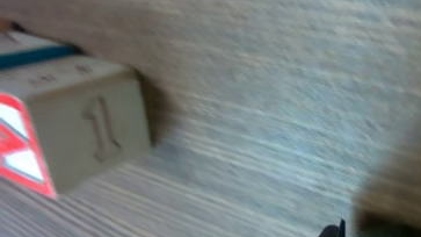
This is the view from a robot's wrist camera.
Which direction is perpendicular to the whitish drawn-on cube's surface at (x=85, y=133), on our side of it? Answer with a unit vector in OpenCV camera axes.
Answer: x=0.73, y=0.19, z=-0.66
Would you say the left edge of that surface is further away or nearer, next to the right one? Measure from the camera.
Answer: nearer
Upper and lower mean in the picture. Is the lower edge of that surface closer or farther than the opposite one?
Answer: farther
